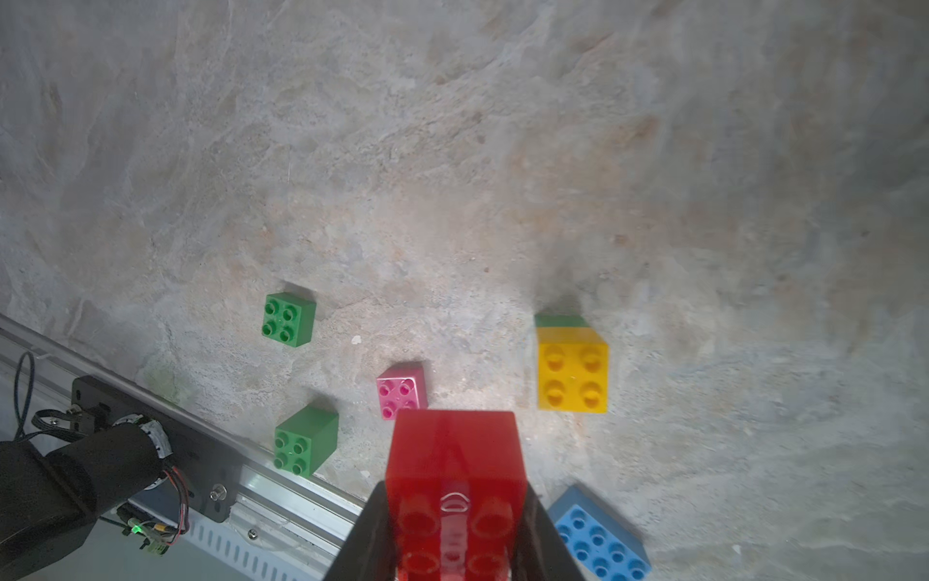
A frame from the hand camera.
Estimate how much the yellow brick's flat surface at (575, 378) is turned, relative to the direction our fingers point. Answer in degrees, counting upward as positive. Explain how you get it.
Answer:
Normal (right, down, forward): [-0.15, 0.06, -0.99]
Fingers: [-0.03, -0.41, 0.91]
Result: 20
